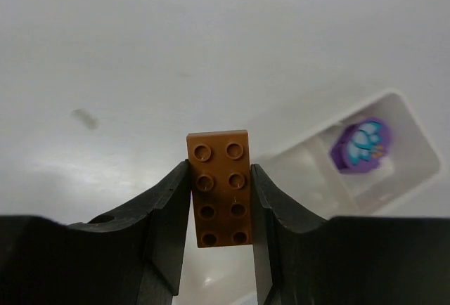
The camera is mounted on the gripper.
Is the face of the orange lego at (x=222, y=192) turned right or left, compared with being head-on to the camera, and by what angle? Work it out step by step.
Normal (right, down, forward): (0.03, 0.11, -0.99)
Result: 1° right
